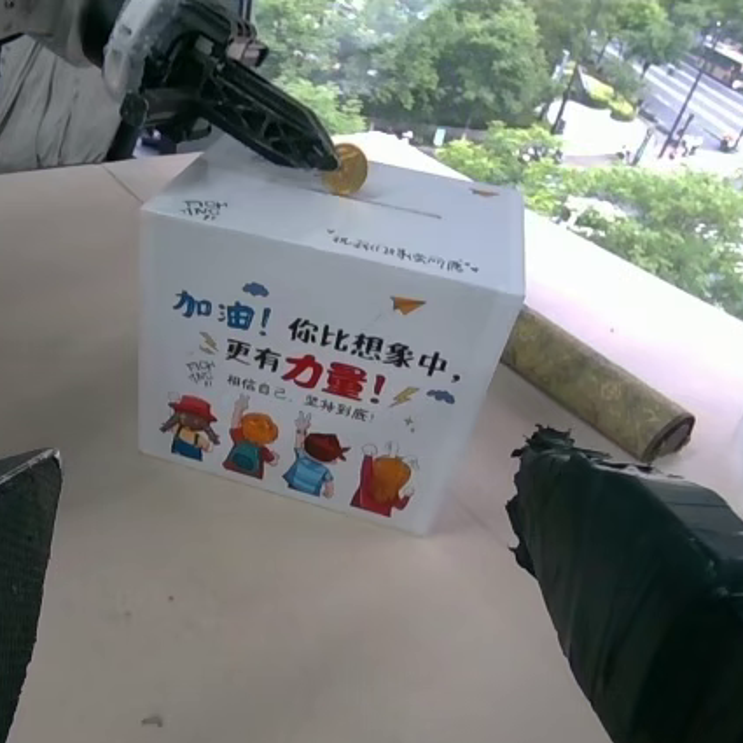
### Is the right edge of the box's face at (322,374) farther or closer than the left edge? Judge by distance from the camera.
Closer.

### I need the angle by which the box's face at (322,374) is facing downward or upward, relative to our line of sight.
30 degrees down.

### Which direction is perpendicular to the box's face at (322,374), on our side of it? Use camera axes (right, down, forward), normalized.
(-0.12, 0.49, -0.86)

